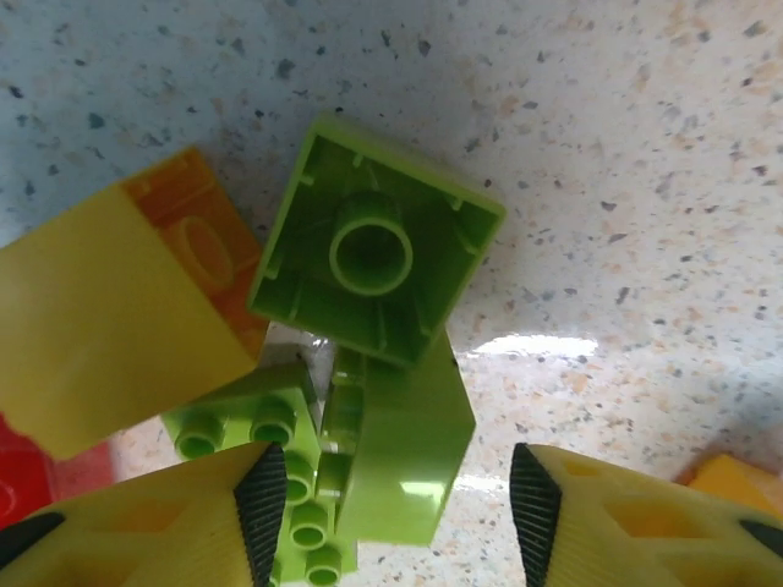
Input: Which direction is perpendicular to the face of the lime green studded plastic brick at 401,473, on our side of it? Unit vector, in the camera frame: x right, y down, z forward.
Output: x=0.07, y=0.43, z=-0.90
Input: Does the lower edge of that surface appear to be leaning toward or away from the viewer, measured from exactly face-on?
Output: away
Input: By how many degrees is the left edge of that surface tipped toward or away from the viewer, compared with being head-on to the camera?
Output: toward by 7 degrees
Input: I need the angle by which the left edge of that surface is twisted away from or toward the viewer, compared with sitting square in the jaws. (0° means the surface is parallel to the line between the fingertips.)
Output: toward by 5 degrees
